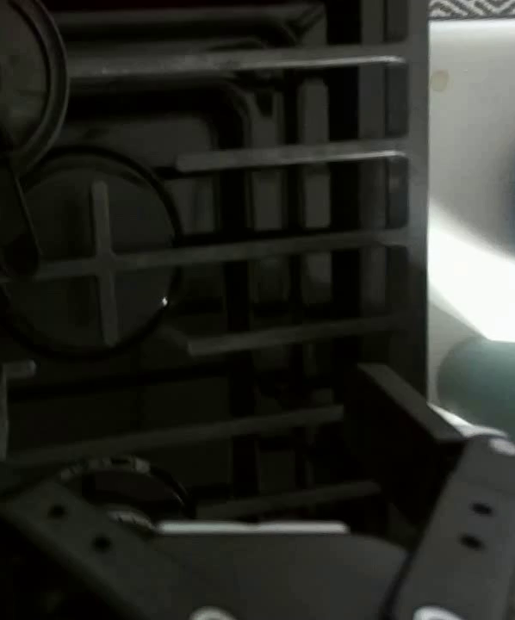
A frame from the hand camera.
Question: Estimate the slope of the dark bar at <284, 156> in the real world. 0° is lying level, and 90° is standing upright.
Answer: 4°

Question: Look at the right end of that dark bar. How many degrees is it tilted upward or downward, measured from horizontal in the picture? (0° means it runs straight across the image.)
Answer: 4° upward

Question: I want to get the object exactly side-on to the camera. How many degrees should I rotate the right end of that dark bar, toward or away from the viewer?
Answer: Turn it 32° toward the viewer

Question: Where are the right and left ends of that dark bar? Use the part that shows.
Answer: <405, 147> and <176, 163>

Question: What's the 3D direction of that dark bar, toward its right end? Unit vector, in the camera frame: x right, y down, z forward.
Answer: [0.88, -0.11, 0.47]

